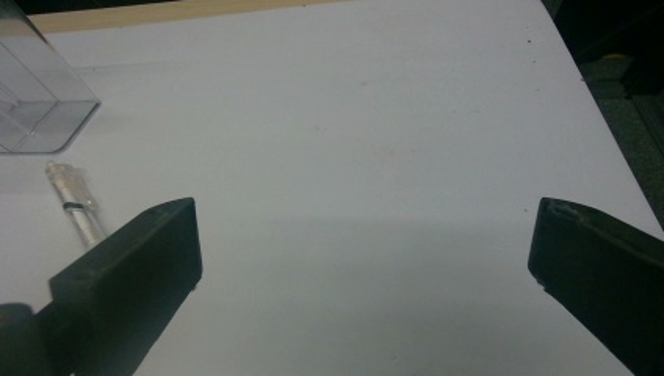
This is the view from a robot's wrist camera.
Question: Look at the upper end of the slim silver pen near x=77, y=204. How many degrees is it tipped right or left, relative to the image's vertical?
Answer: 26° left

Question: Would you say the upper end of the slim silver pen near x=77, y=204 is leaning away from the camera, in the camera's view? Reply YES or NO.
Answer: YES

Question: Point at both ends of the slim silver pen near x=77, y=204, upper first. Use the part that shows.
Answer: x=56, y=160 and x=98, y=246

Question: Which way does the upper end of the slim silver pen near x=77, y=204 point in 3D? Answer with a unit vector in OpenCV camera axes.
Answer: x=-0.66, y=-0.56, z=0.50

